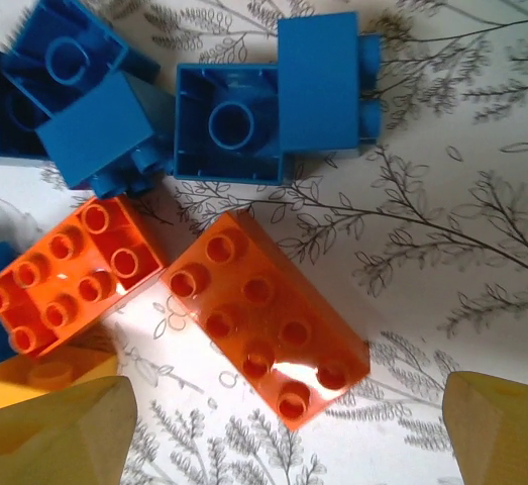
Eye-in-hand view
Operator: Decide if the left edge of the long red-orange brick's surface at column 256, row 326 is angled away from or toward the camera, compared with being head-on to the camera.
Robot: away
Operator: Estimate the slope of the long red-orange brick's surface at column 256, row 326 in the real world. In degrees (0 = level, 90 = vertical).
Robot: 1°
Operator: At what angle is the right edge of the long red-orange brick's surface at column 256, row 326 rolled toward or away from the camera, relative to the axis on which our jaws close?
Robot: toward by 11°
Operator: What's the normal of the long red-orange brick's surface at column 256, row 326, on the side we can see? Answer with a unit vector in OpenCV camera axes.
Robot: x=-0.24, y=0.11, z=-0.97
